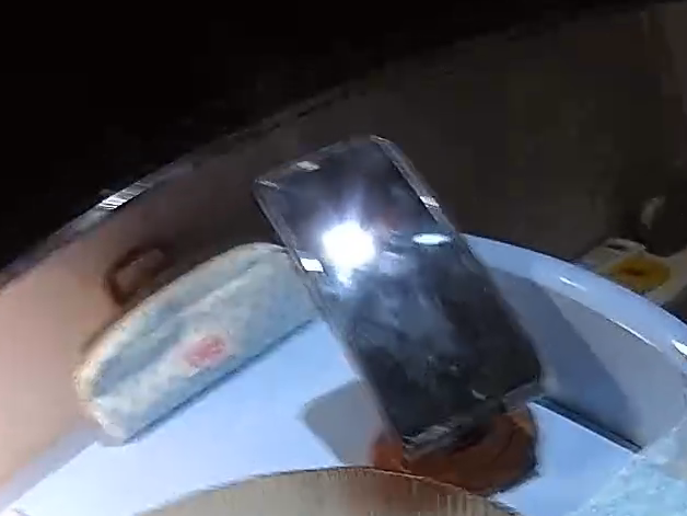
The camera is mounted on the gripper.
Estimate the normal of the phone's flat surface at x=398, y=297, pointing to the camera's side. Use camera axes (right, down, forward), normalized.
(-0.06, -0.52, -0.85)
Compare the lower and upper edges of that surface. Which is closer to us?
The lower edge
